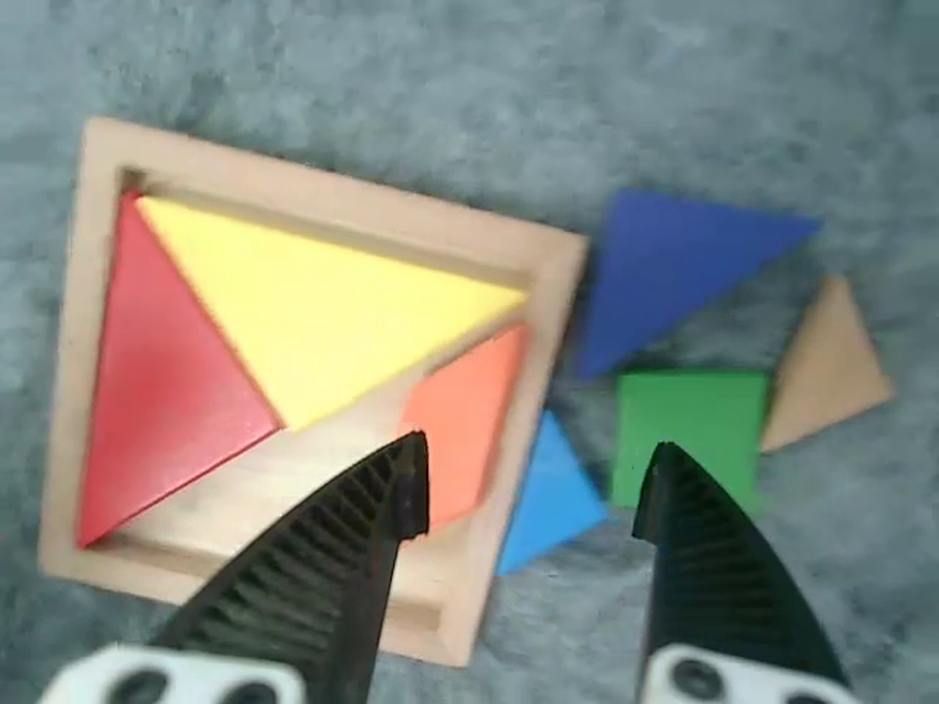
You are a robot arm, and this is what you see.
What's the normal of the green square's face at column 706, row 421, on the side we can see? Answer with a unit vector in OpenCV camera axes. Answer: [-0.11, 0.24, -0.96]
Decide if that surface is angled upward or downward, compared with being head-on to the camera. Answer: Down.
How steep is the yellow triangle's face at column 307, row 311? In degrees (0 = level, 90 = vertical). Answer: 2°.
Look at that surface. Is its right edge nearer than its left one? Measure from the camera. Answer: Yep.
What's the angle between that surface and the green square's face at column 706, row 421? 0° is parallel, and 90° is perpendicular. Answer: 3°.
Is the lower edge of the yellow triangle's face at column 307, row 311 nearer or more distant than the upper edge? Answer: More distant.
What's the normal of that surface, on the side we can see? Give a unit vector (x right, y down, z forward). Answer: [-0.08, 0.19, -0.98]
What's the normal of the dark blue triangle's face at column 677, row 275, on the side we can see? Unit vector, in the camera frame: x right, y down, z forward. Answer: [-0.05, 0.20, -0.98]
